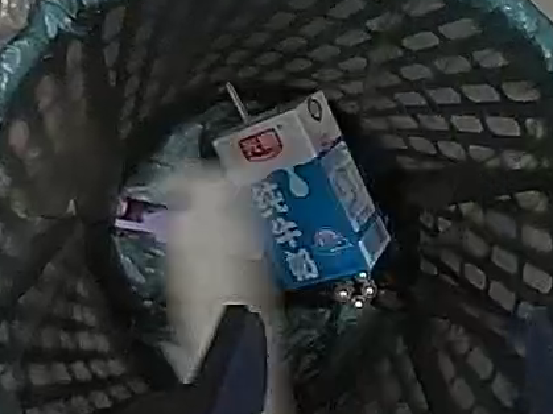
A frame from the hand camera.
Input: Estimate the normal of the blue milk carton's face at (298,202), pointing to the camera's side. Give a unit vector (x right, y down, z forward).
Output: x=-0.32, y=0.33, z=-0.89
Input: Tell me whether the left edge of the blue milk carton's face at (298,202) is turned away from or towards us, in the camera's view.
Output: away from us
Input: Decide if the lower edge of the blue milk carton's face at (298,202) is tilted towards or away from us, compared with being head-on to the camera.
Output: away from us
